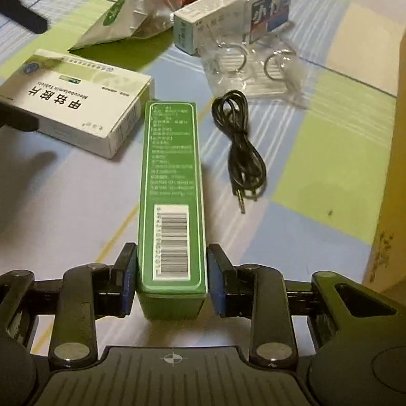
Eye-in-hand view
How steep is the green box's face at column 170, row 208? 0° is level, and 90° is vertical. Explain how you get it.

Normal (right, down, forward): (0.04, -0.51, -0.86)
Up: (0.06, -0.47, -0.88)
Result: 3°

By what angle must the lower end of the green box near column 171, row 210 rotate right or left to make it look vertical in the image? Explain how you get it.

Ends: lower column 172, row 320; upper column 170, row 101
Result: Turn it left by 1°

